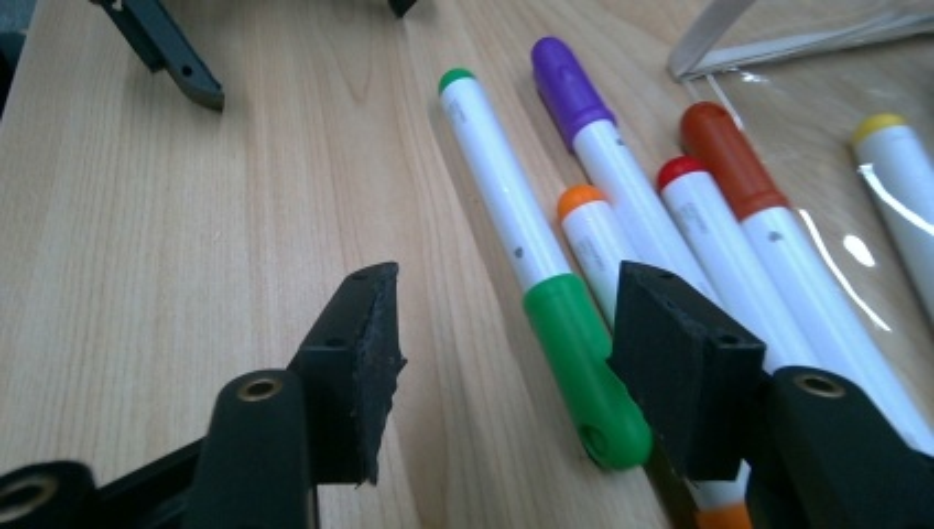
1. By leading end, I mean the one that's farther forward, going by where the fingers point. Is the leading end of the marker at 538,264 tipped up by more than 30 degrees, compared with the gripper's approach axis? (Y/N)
Y
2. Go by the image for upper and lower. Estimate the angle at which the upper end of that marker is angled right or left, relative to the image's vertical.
Left by 24 degrees.
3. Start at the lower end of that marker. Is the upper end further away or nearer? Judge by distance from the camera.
Further away.
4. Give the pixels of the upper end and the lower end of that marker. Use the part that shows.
452,70 and 628,468
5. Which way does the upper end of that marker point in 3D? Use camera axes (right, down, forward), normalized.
[-0.29, -0.83, 0.48]
